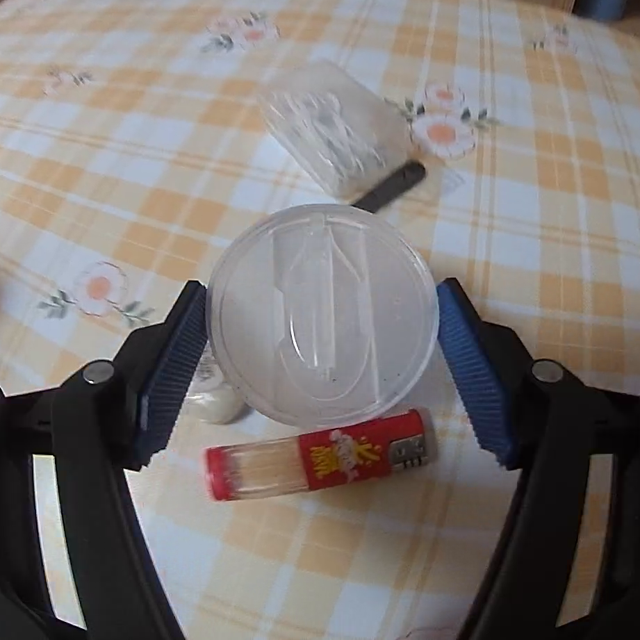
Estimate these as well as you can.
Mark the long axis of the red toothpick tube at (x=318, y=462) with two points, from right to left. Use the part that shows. (x=428, y=436) and (x=206, y=475)
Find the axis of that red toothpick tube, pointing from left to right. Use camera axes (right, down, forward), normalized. [0.97, -0.24, -0.11]
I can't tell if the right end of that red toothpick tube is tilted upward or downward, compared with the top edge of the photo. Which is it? Upward
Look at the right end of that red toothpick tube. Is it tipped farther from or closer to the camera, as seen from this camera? Closer to the camera
